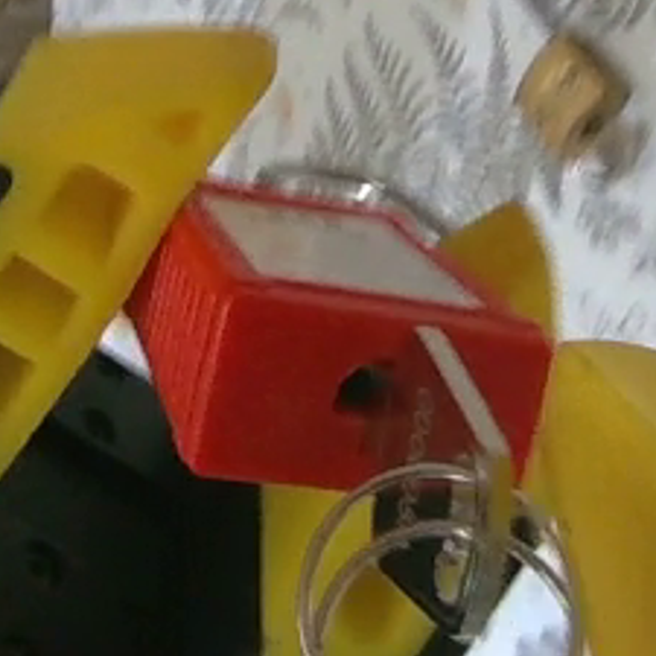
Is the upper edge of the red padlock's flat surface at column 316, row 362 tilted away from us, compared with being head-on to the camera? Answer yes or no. No
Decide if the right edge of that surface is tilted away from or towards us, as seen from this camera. Away
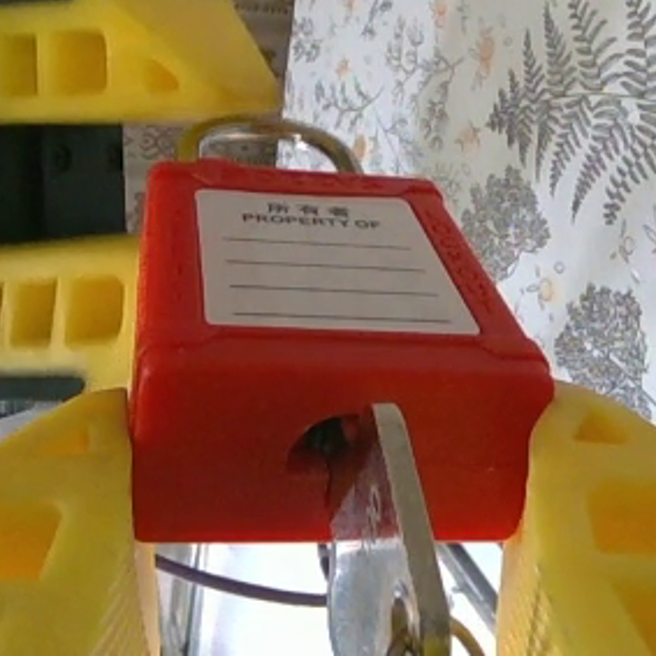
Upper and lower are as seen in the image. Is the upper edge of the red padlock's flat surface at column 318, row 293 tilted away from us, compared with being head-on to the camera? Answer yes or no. Yes
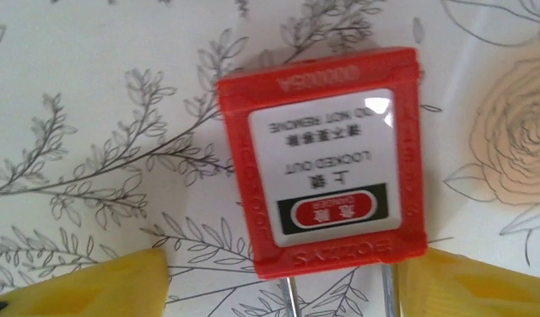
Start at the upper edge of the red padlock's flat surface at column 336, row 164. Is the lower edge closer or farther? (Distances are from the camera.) Farther
